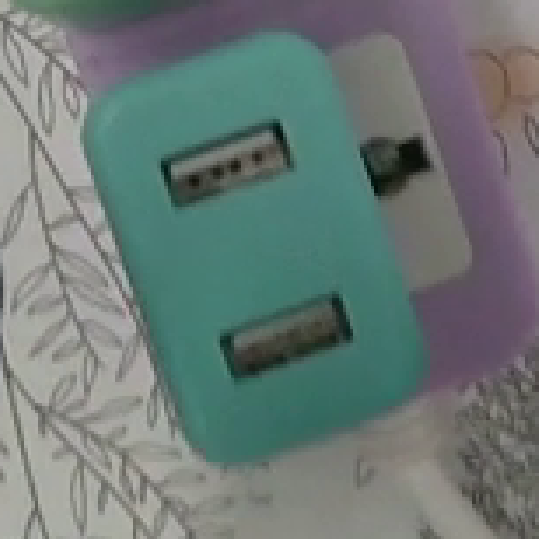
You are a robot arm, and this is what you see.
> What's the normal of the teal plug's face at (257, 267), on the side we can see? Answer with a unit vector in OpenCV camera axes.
x=0.05, y=0.25, z=-0.97
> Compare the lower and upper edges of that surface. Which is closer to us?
The upper edge
